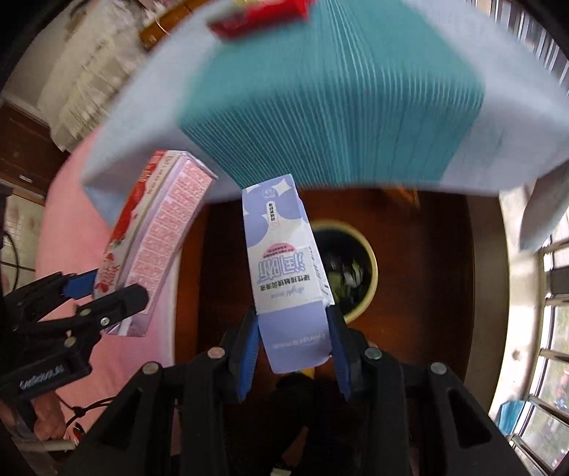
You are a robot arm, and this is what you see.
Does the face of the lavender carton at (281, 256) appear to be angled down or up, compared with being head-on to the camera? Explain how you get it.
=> Normal (right, down, forward): x=-0.21, y=-0.46, z=-0.87
Result: up
